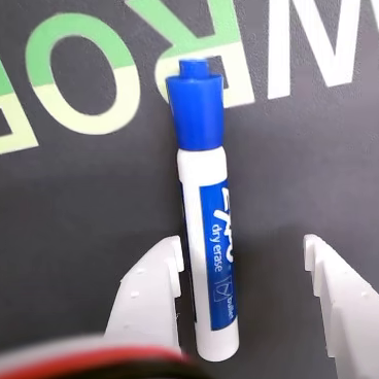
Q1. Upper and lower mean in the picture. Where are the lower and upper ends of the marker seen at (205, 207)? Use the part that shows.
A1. (219, 361) and (191, 59)

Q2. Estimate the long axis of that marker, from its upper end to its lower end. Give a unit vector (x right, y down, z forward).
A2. (0.10, 0.93, 0.36)

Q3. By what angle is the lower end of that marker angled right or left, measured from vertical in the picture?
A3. 5 deg right

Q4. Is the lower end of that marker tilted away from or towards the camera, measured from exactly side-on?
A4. away from the camera

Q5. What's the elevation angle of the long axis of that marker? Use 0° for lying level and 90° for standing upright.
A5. 1 deg

